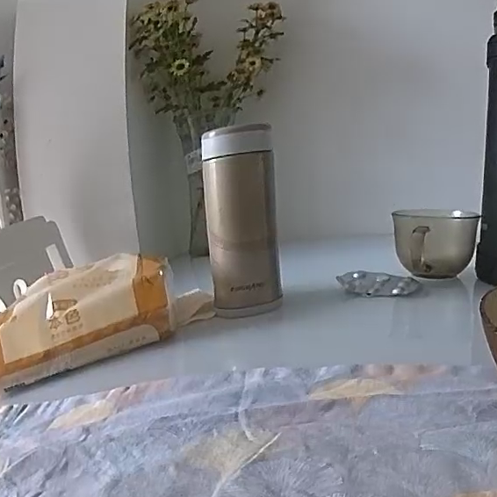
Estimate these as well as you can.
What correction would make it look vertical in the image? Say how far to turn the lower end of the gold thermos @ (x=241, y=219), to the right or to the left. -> turn it left by 5°
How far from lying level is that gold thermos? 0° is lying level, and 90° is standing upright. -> 88°
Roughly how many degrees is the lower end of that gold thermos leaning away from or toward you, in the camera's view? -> away by 3°
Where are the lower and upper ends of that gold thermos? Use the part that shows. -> (x=251, y=314) and (x=233, y=125)
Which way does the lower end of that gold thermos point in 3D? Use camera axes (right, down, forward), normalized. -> x=0.14, y=0.98, z=0.10
